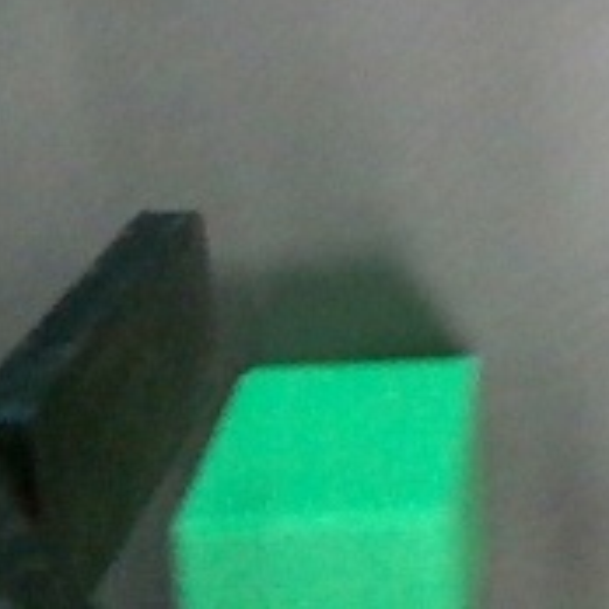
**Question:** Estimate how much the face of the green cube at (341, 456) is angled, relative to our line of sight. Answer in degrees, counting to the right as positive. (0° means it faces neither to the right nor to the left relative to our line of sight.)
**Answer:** -3

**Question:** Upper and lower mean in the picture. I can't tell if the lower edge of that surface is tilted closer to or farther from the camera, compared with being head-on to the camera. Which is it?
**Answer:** closer

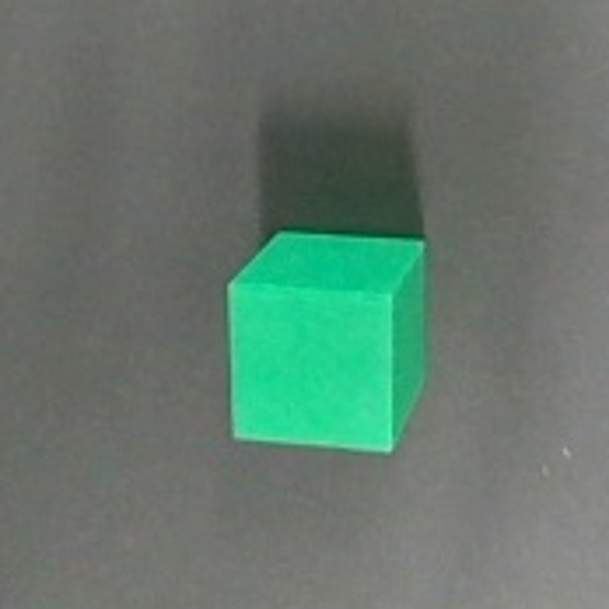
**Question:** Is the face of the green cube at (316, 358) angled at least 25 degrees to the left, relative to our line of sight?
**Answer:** nope

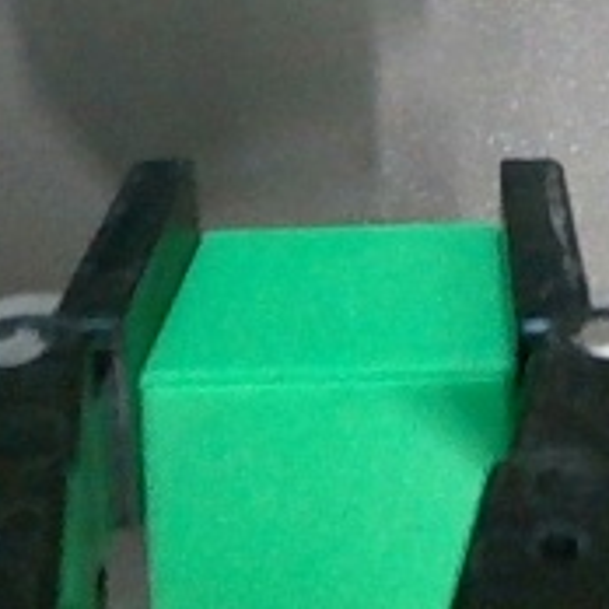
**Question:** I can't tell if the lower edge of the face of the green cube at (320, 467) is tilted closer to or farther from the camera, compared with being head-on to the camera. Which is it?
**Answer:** farther

